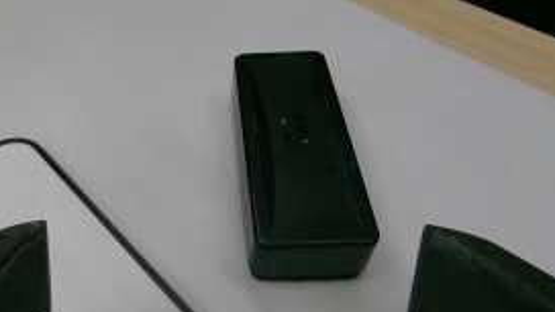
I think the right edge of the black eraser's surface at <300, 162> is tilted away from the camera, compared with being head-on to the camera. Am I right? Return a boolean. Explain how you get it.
Normal (right, down, forward): [0.10, -0.67, -0.73]
Result: True
